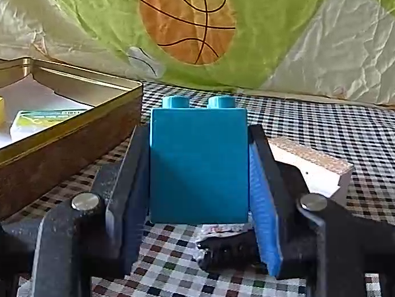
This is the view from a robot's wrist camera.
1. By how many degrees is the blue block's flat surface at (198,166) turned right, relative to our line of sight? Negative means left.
-2
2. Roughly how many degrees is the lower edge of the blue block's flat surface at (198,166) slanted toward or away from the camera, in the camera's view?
6° away
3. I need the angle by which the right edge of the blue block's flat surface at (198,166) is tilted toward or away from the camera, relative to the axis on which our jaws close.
2° toward
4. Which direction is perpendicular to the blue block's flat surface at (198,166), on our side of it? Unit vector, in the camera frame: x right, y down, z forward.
x=-0.03, y=0.05, z=-1.00
